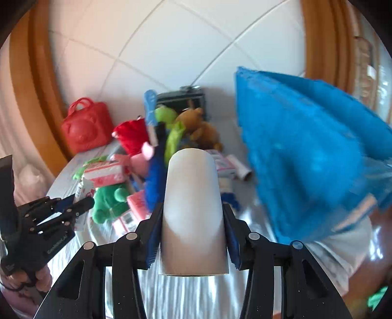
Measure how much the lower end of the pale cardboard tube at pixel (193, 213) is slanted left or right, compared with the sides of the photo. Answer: 2° right
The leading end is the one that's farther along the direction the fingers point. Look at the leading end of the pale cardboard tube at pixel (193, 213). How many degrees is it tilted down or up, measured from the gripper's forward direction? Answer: 36° up
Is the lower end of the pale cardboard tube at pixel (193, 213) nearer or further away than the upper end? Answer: nearer
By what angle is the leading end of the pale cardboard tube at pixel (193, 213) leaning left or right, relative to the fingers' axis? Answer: 2° left
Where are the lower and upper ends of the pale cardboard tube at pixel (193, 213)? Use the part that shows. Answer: (195, 276) and (192, 148)
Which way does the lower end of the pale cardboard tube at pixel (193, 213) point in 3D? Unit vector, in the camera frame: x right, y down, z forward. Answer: [0.04, 0.74, -0.67]
